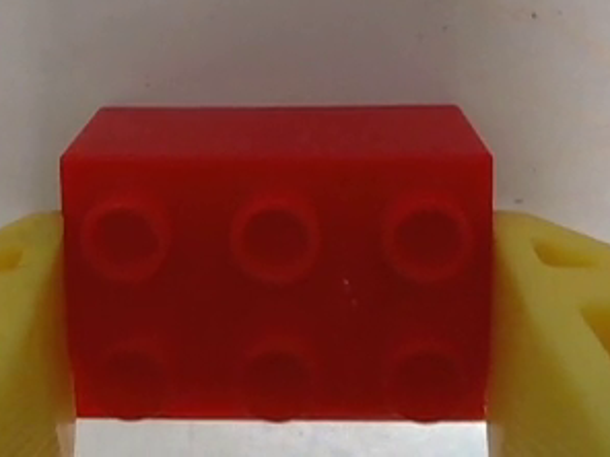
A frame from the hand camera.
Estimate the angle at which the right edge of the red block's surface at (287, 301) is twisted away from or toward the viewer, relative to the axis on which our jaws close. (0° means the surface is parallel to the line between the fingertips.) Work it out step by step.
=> Normal (right, down, forward): x=0.02, y=0.38, z=-0.93
Line between the fingertips: x=1.00, y=-0.02, z=0.03
Result: 0°
